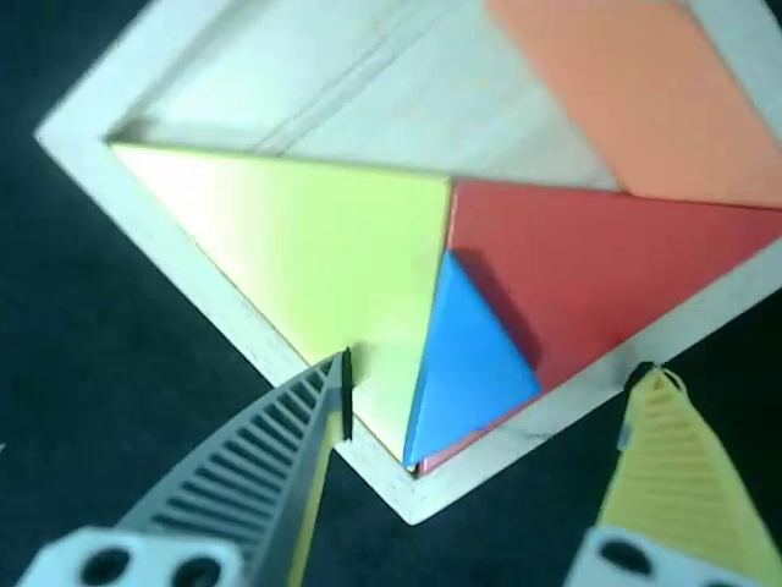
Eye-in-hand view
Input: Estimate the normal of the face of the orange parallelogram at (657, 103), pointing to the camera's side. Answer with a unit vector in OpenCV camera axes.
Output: x=-0.08, y=0.35, z=-0.93
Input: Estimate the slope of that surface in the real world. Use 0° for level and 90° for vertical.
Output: 1 deg
